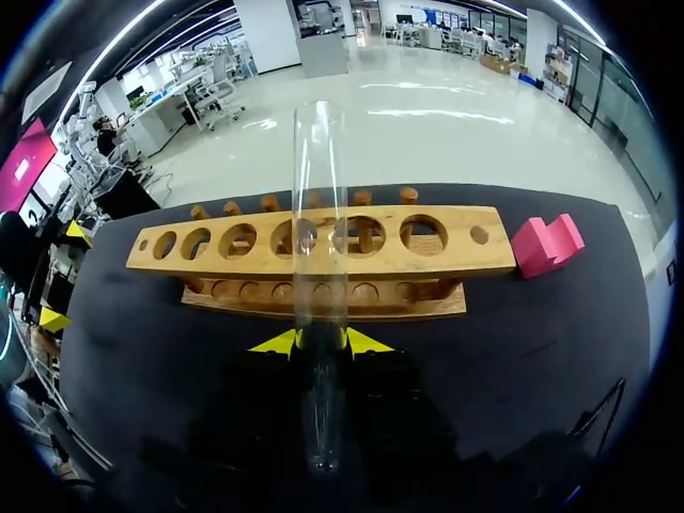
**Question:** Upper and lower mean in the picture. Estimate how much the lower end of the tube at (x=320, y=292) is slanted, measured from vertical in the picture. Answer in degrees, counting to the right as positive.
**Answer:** 1

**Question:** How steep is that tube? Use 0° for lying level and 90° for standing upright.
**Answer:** 27°

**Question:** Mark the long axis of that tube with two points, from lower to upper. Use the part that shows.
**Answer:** (x=324, y=478) and (x=320, y=102)

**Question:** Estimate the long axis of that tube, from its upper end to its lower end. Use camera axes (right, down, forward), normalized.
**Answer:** (0.01, 1.00, -0.05)

